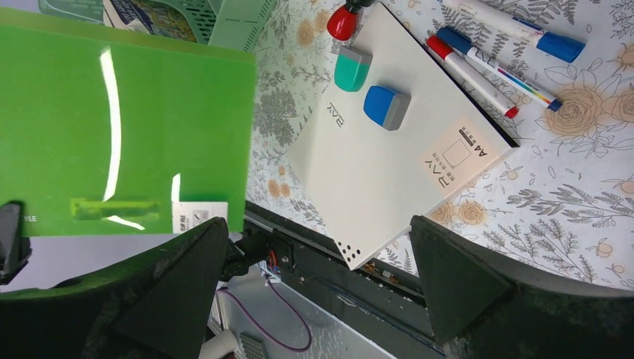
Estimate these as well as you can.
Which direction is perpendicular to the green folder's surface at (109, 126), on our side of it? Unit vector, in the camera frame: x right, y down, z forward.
x=0.26, y=0.39, z=-0.88

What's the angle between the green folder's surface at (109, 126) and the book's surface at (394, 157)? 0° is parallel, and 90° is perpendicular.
66 degrees

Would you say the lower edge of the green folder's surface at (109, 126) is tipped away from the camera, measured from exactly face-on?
yep

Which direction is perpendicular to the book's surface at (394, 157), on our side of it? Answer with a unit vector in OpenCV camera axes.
x=-0.77, y=0.16, z=-0.62

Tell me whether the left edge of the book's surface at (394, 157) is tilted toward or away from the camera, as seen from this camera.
away

